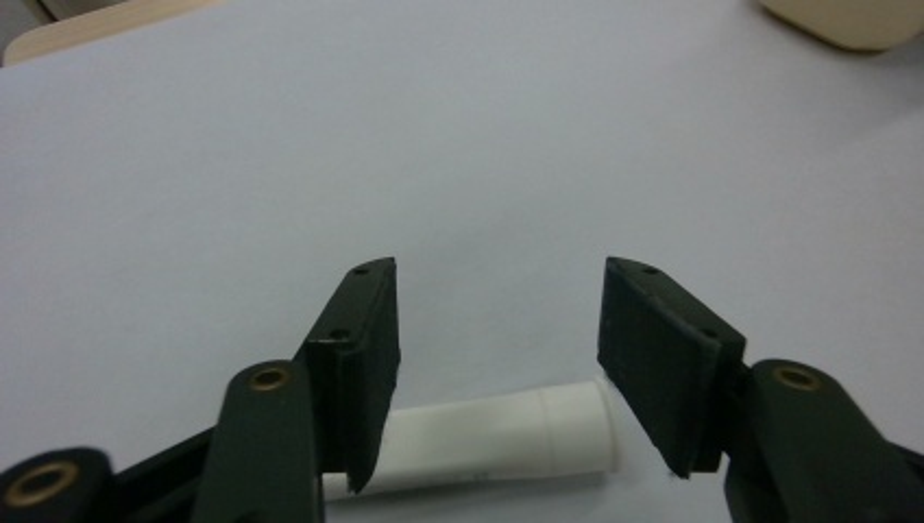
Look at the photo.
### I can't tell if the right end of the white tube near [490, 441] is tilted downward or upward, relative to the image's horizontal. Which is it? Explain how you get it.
Ends: right [621, 422]; left [360, 459]
Result: Up

